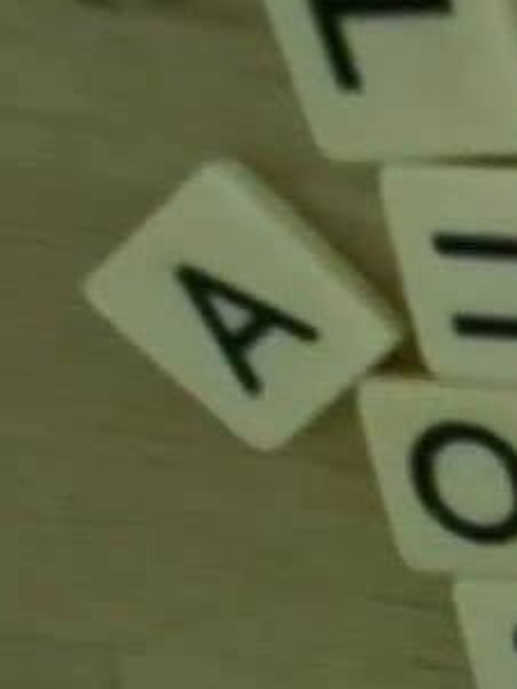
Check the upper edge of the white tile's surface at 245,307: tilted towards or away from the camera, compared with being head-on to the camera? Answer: towards
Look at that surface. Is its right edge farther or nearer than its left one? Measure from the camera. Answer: nearer
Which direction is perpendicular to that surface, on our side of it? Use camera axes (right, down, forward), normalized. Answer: x=-0.53, y=0.31, z=-0.79
